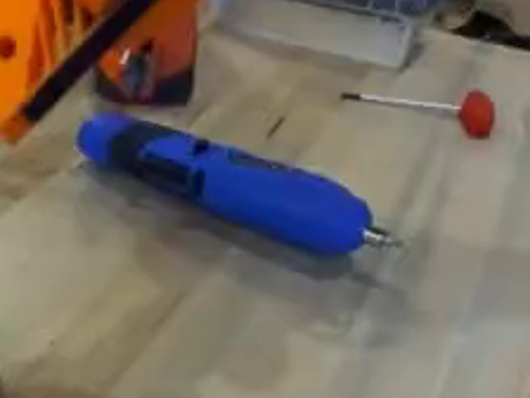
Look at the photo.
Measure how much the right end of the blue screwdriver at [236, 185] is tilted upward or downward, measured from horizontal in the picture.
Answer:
21° downward
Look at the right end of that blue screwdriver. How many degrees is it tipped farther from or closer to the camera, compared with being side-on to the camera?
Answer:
24° closer to the camera
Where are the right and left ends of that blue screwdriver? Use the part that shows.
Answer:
[394, 246] and [81, 125]
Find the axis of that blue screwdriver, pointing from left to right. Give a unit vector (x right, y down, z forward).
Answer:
(0.87, 0.34, -0.36)
